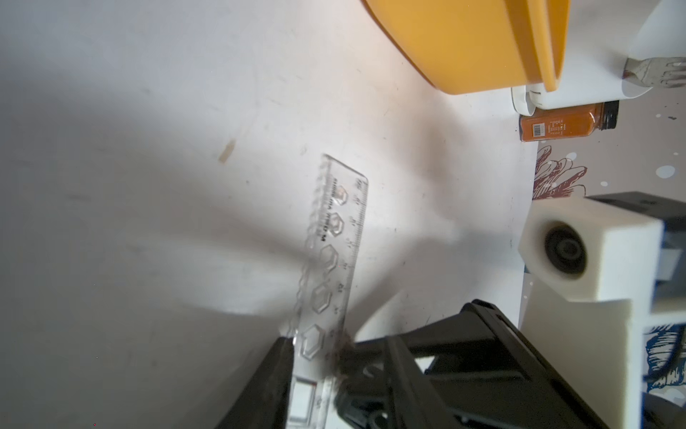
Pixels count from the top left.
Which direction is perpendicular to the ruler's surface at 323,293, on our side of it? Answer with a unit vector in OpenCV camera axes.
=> (0.71, 0.10, -0.70)
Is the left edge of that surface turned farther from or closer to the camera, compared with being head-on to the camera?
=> Closer
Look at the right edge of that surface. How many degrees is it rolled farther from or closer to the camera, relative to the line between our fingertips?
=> 44 degrees farther
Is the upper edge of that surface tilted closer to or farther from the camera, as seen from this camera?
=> Closer
